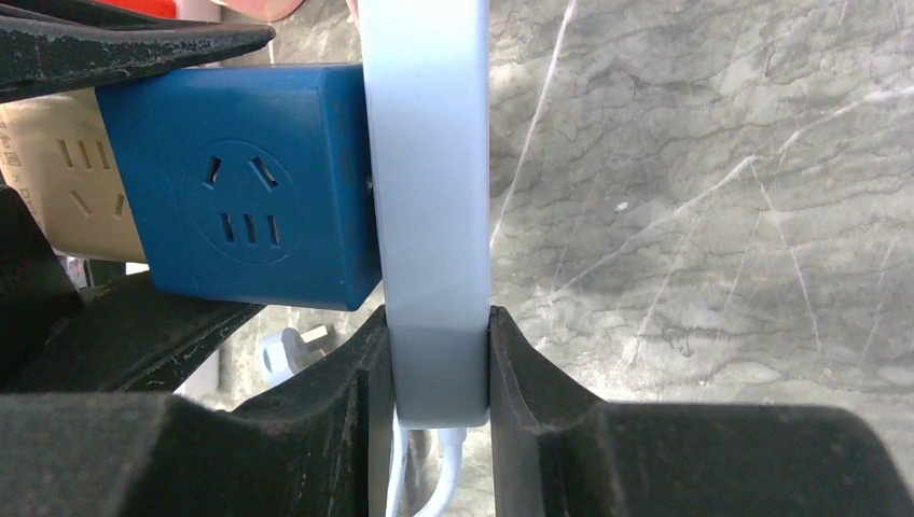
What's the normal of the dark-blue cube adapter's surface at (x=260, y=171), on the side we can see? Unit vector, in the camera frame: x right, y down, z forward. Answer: (-0.18, 0.37, -0.91)
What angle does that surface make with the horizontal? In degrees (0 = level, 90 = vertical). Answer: 27 degrees
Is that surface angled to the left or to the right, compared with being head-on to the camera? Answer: left
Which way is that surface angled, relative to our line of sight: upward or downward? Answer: down
